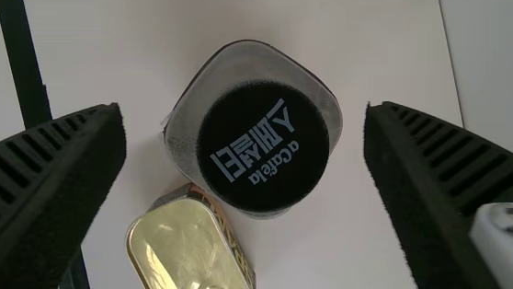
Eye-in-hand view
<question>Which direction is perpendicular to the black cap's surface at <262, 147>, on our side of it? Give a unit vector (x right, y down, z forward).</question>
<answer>[0.04, 0.14, -0.99]</answer>
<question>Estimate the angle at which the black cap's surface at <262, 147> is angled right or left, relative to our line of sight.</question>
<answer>3 deg right</answer>
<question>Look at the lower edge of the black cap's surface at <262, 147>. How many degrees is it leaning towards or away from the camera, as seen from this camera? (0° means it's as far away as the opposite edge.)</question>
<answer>9 deg away</answer>
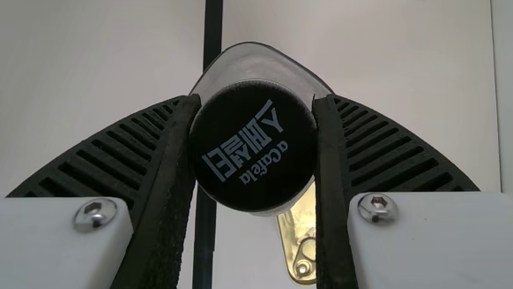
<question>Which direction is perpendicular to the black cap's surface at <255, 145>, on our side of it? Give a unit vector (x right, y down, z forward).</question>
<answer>[-0.05, 0.30, -0.95]</answer>
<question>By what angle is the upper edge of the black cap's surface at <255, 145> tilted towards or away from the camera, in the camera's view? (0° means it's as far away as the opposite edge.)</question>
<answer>18 deg towards</answer>
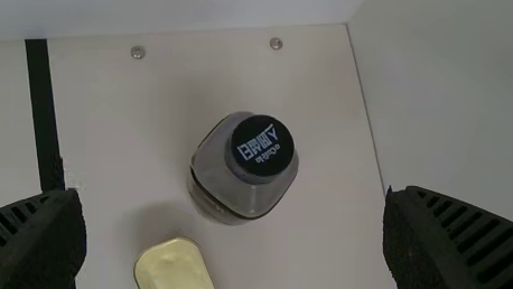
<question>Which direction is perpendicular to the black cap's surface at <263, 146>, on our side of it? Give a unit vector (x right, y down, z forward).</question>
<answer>[0.20, -0.24, -0.95]</answer>
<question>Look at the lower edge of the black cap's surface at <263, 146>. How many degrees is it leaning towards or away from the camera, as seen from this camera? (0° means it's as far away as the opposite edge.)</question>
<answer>14 deg towards</answer>
